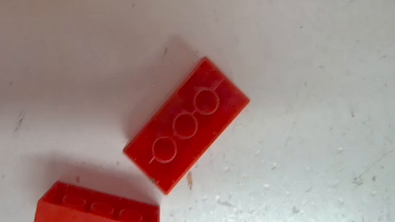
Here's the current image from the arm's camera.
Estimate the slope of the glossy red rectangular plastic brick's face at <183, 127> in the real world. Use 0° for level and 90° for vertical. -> 1 degree.
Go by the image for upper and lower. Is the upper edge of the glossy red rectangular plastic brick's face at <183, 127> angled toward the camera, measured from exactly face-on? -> Yes.
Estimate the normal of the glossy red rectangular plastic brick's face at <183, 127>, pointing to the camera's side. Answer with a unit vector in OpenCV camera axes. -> x=0.09, y=0.12, z=-0.99
